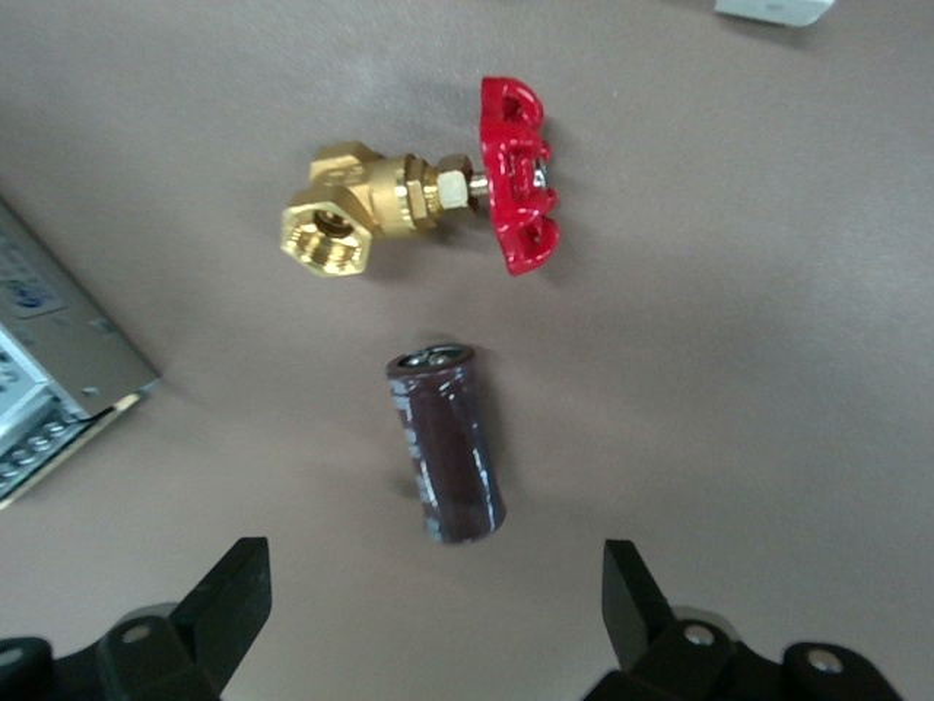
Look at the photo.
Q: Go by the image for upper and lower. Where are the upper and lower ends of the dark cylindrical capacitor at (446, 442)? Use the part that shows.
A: (429, 346) and (463, 542)
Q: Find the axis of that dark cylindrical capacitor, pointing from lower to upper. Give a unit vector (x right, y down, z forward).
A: x=-0.15, y=-0.96, z=-0.25
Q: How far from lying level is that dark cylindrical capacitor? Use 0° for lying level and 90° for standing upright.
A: 2°
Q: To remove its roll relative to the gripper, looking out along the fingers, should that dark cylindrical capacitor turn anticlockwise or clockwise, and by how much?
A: Turn it 7° clockwise
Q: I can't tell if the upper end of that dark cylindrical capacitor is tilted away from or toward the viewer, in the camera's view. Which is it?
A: Toward the viewer
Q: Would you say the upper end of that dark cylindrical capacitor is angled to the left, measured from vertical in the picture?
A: Yes
